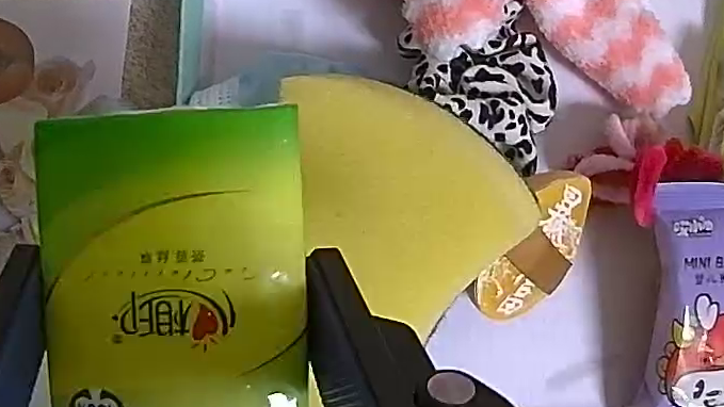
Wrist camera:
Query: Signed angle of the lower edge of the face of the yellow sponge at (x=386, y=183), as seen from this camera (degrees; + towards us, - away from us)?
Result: -2
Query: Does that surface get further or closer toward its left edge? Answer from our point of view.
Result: Further.
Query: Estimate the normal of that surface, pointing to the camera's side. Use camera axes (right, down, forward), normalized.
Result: x=-0.30, y=0.06, z=-0.95
